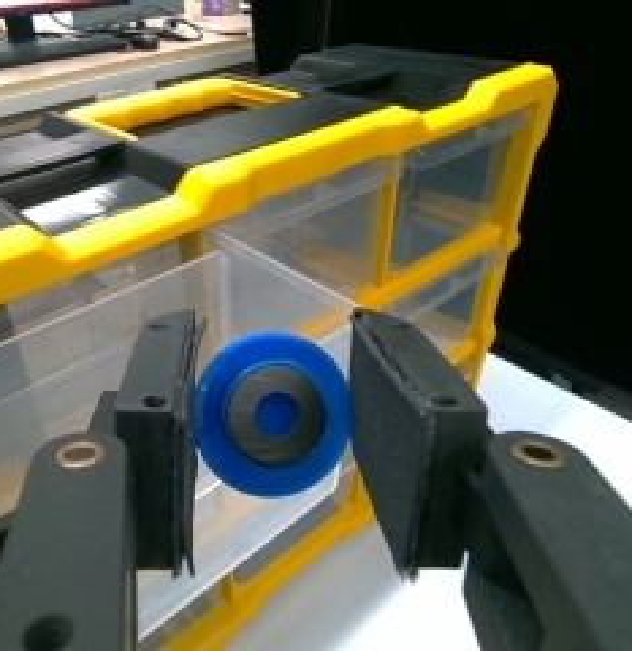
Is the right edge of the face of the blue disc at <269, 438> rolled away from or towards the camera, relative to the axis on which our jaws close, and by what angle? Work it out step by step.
Normal (right, down, forward): x=0.24, y=0.08, z=-0.97
Line between the fingertips: x=0.99, y=0.00, z=0.17
Result: 4° away
